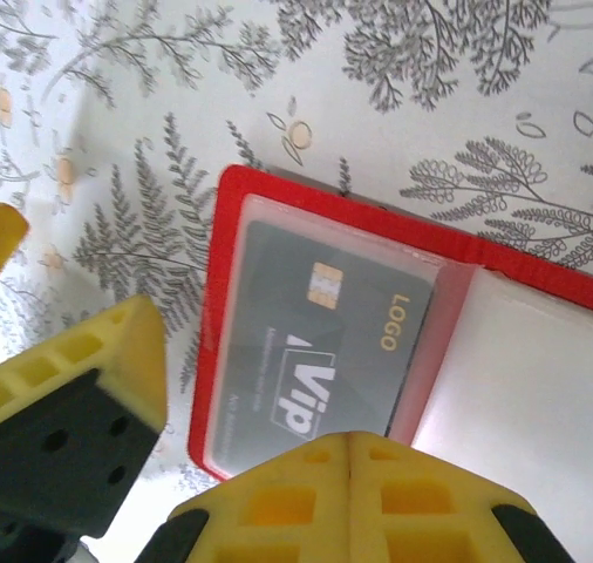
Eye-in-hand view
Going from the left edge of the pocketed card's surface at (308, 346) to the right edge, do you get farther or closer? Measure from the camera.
closer

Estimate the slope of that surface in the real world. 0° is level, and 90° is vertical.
6°

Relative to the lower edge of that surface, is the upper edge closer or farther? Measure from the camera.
closer

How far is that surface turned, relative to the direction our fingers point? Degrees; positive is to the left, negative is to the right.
26

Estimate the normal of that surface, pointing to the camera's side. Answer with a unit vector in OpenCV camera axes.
[-0.52, 0.20, -0.83]

